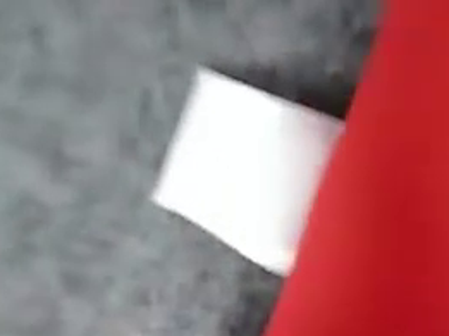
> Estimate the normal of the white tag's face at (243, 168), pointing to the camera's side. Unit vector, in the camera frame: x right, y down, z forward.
(0.26, 0.40, -0.88)
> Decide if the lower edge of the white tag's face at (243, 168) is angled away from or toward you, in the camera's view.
Away.
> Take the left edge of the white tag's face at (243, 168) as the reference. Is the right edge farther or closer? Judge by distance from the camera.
Farther.
